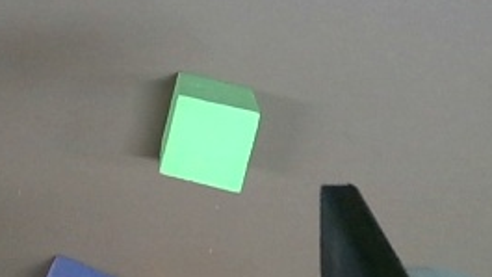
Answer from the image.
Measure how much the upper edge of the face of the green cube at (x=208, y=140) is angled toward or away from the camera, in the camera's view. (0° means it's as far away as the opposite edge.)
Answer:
20 degrees toward the camera
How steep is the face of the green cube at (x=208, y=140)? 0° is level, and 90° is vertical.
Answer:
2 degrees
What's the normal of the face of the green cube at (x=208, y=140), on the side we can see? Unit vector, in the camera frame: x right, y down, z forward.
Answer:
[0.11, 0.34, -0.93]
